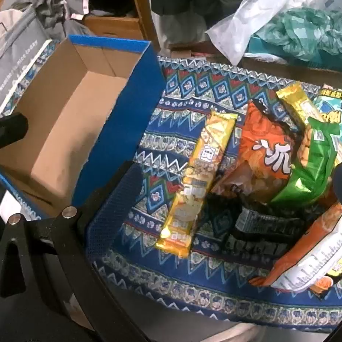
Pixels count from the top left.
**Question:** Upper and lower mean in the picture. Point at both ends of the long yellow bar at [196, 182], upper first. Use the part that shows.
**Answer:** [224, 110] and [170, 254]

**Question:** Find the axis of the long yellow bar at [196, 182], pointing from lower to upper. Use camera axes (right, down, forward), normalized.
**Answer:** x=0.39, y=-0.90, z=0.20

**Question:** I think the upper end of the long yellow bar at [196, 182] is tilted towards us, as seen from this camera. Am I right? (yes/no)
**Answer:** no

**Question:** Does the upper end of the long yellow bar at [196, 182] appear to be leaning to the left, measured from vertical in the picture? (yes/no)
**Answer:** no

